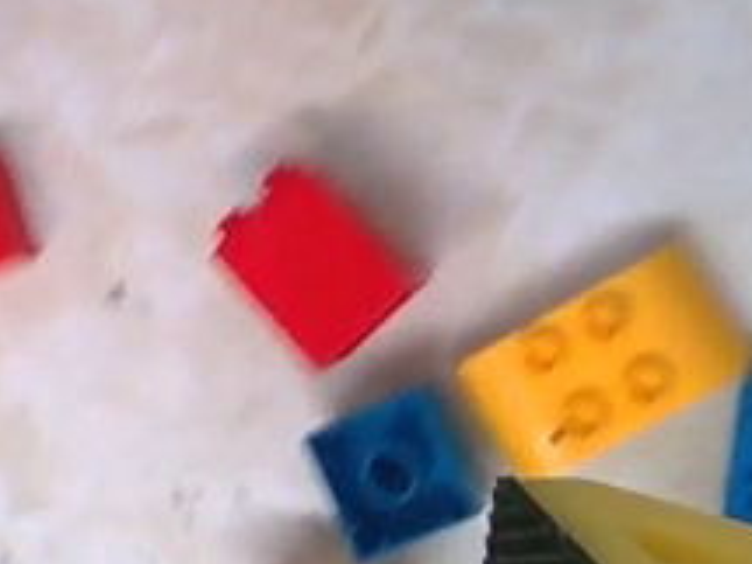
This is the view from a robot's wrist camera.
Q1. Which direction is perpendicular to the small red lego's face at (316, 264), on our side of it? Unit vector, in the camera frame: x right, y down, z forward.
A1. x=-0.21, y=0.04, z=-0.98

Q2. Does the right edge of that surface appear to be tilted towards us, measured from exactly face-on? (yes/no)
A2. Yes.

